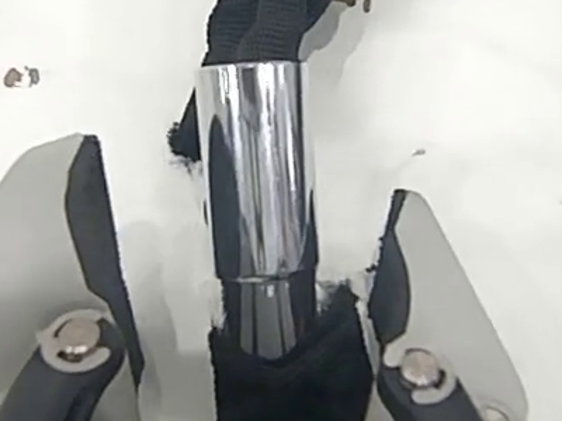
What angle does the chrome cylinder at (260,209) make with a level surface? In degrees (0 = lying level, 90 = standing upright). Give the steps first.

Ends: upper (244,62); lower (276,357)
Axis, lower to upper (right, down, forward): [-0.10, -0.99, -0.03]
Up: [-0.09, -0.32, -0.94]
Result: 21 degrees

